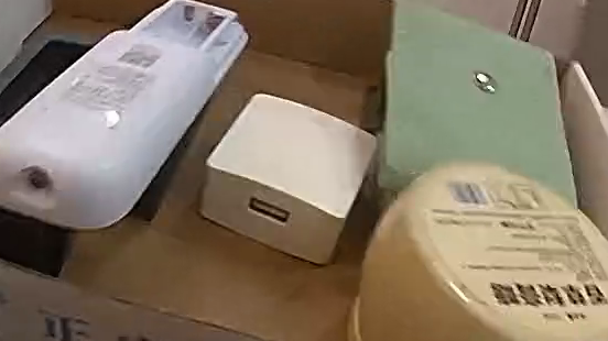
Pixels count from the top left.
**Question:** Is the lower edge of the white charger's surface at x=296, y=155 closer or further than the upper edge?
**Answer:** closer

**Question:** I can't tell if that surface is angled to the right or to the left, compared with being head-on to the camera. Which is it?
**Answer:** right

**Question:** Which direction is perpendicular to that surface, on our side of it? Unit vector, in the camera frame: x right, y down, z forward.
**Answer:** [0.21, -0.76, -0.62]

